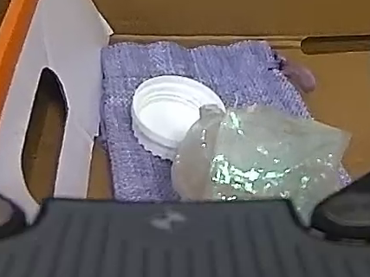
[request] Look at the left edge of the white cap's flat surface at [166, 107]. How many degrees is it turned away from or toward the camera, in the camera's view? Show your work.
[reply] Normal (right, down, forward): (0.14, -0.60, -0.79)
Result: 9° toward
